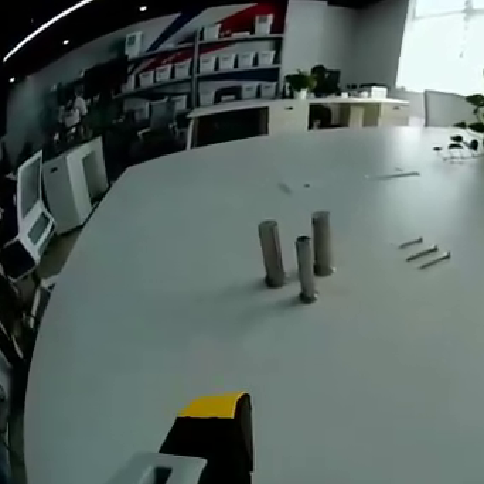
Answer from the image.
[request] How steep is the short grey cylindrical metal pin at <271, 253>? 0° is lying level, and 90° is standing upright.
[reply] 88°
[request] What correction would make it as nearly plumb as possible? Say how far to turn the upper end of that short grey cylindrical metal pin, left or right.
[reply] 0°
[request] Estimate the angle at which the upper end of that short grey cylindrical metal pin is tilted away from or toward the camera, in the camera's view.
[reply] 30° toward
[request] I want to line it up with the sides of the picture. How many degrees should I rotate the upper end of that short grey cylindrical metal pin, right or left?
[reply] turn it 9° right
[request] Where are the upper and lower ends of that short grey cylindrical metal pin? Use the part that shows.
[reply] <267, 220> and <277, 286>
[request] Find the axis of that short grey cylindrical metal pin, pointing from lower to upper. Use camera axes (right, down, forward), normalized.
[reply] [-0.18, -0.88, -0.45]
